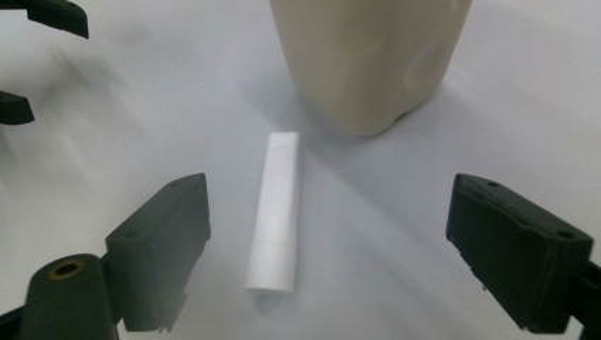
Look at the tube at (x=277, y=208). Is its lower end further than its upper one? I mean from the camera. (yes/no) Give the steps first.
Ends: lower (x=267, y=291); upper (x=286, y=131)
Axis, upper to lower (right, down, forward): [-0.08, 0.88, -0.48]
Result: No.
